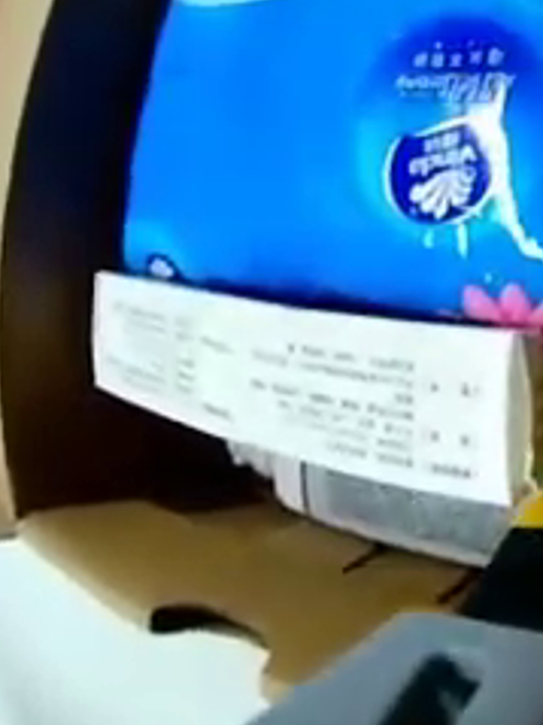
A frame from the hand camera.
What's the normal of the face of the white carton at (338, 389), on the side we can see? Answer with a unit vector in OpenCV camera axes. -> (-0.66, 0.02, -0.75)
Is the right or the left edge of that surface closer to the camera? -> right
